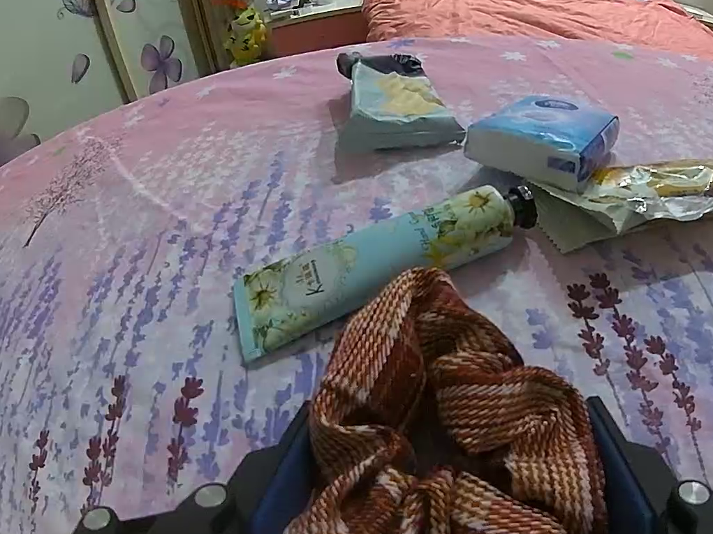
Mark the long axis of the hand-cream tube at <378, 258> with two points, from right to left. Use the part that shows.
<533, 197> and <228, 327>
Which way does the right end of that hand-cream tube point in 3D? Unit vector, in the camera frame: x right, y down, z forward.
[0.92, -0.39, -0.08]
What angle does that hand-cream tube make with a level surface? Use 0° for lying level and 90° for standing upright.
9 deg
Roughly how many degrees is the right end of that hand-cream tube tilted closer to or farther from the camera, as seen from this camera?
Closer to the camera by 1 deg
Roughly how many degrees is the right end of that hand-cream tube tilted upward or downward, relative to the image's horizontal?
Upward by 23 deg
